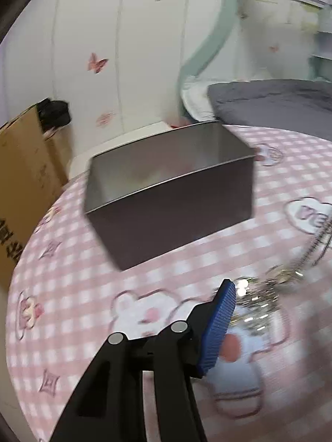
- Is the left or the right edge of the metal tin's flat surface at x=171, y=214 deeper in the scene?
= the right edge
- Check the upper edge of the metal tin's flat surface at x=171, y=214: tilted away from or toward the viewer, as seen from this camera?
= toward the viewer
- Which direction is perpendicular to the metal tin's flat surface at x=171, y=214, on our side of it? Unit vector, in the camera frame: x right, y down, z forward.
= [0.24, 0.61, -0.75]
